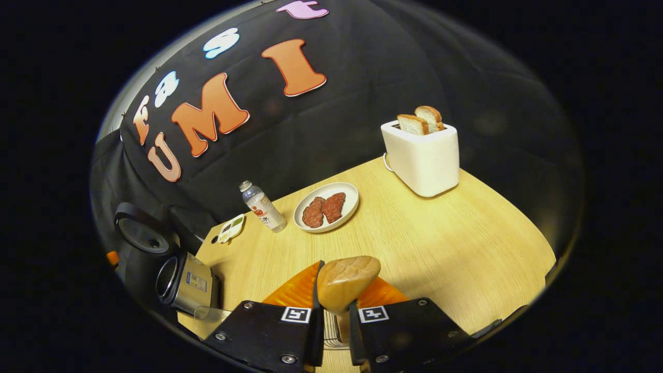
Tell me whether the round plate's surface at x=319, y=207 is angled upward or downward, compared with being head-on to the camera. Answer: Up.
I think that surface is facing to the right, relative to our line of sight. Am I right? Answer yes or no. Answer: No.
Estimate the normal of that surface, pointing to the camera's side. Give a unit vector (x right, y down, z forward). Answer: (-0.43, -0.75, -0.51)
